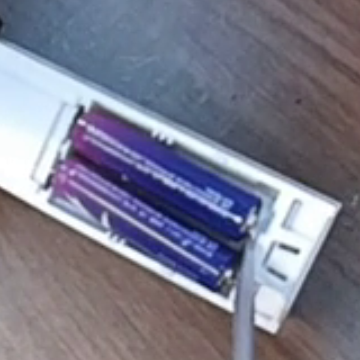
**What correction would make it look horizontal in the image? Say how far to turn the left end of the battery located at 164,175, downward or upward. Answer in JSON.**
{"turn": "down", "degrees": 30}

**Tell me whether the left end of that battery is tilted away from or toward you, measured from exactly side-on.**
away

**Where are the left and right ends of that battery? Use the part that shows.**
76,123 and 252,226

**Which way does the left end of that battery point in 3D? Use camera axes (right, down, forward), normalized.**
[-0.83, -0.48, 0.27]

